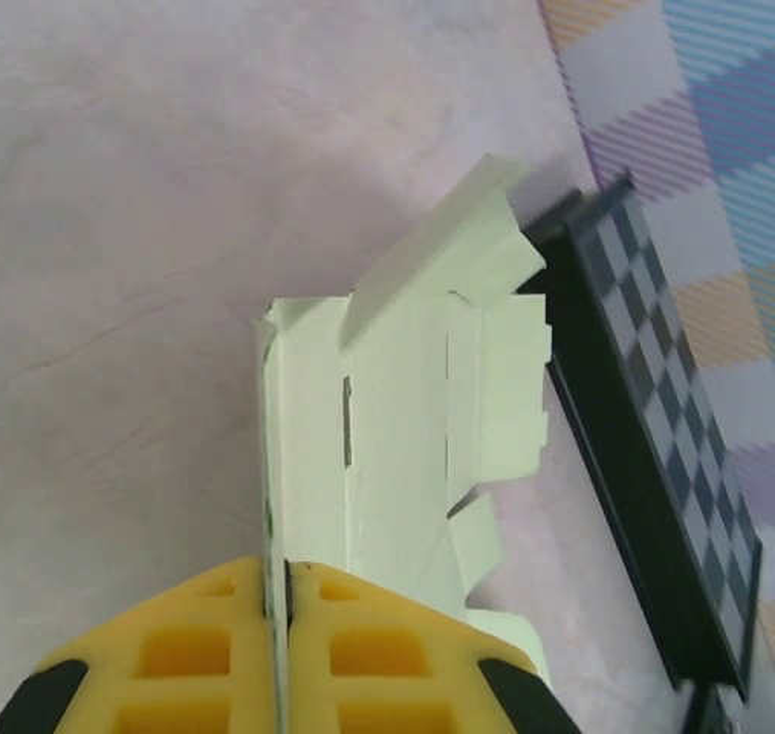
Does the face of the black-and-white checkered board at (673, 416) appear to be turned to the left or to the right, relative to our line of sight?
right

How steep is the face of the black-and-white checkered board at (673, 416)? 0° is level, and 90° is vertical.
0°

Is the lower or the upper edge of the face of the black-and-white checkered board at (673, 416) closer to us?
the lower edge

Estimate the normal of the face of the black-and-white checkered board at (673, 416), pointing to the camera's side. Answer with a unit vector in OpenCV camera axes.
x=0.79, y=-0.20, z=-0.59

